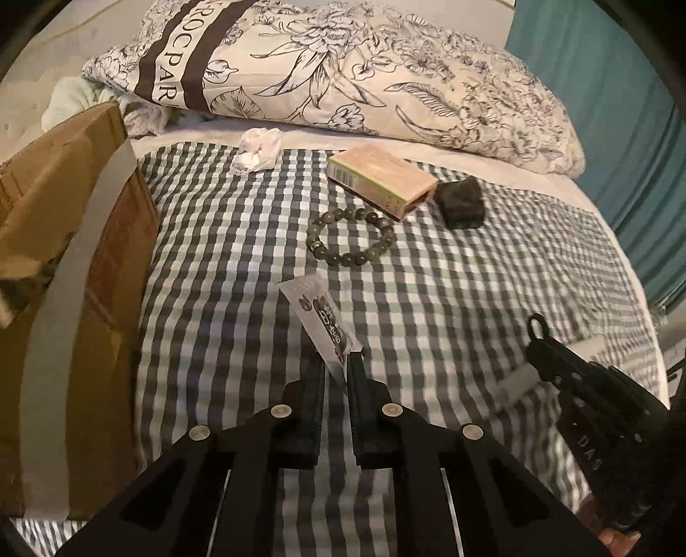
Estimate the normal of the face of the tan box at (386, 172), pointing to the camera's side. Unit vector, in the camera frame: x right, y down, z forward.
x=0.11, y=-0.55, z=-0.83
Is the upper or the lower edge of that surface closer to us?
Lower.
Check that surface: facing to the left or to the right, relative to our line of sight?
Right.
